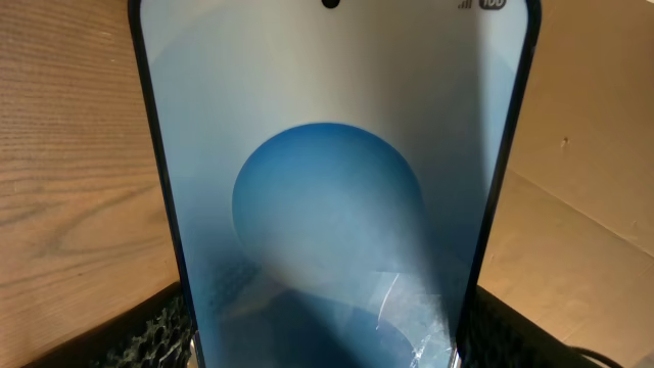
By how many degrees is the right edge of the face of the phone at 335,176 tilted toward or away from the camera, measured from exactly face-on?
Toward by 2°.
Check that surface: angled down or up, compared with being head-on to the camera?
Down.
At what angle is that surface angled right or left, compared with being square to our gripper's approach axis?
Left by 2°.
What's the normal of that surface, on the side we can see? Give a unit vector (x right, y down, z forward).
[-0.05, 0.37, -0.93]
